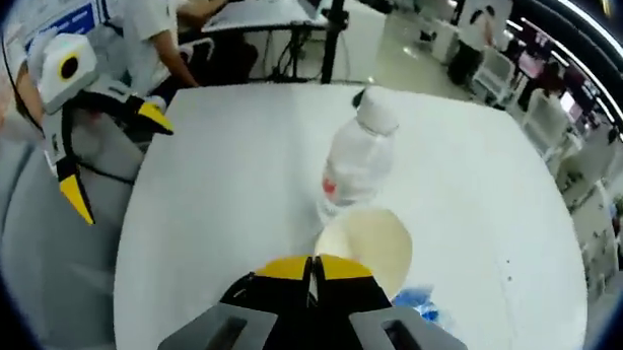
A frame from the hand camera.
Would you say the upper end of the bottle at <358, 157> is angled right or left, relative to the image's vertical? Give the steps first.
Ends: upper <385, 88>; lower <327, 225>
Result: Right.

